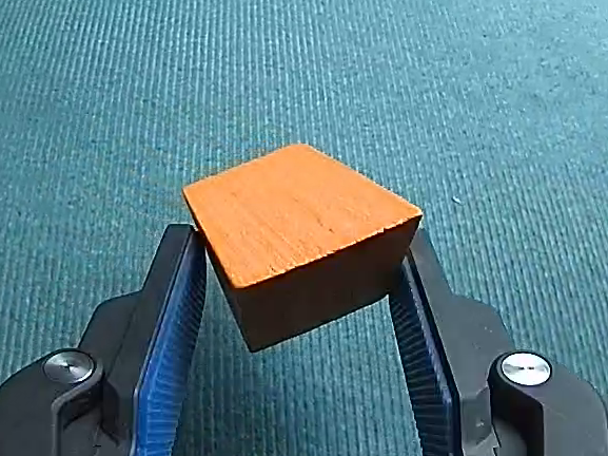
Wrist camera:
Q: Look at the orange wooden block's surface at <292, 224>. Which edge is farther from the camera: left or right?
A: the left edge
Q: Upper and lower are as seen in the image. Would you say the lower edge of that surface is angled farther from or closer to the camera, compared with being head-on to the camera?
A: closer to the camera
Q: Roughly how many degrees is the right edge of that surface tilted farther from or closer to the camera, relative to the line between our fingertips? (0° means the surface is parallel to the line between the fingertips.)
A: closer to the camera by 8 deg
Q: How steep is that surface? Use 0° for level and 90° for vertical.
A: 33 deg
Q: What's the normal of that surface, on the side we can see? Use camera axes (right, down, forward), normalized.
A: [-0.12, -0.84, -0.53]
